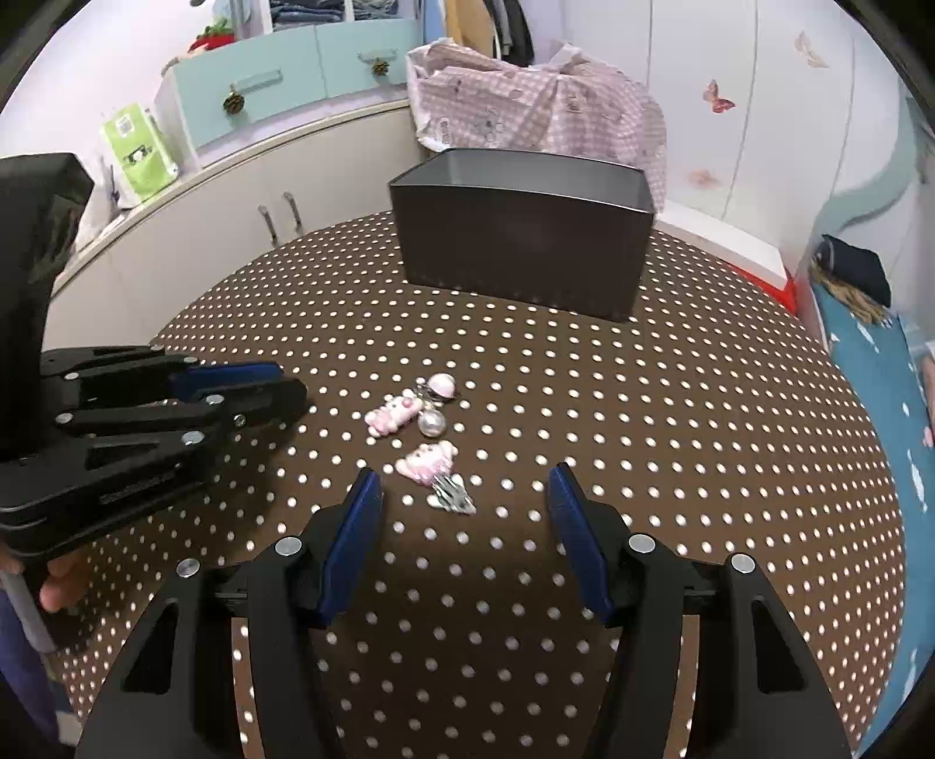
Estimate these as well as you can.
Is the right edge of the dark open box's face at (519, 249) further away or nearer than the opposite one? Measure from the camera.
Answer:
nearer
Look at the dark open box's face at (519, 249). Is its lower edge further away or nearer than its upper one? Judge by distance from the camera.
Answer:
further away
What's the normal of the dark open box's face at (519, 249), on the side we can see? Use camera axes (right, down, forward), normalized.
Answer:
[-0.35, 0.73, -0.58]
